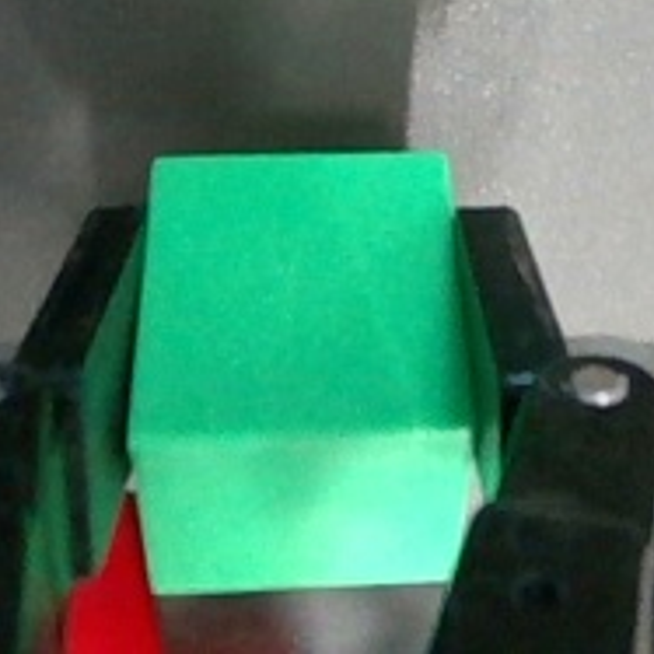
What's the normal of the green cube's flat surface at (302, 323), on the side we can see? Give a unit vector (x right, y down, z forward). [0.00, -0.51, -0.86]
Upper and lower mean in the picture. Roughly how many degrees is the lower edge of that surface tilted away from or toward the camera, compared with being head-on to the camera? 31 deg toward the camera
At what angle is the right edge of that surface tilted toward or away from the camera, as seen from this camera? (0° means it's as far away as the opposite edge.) 1 deg toward the camera
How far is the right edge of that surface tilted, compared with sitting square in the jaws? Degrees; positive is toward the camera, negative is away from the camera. -3
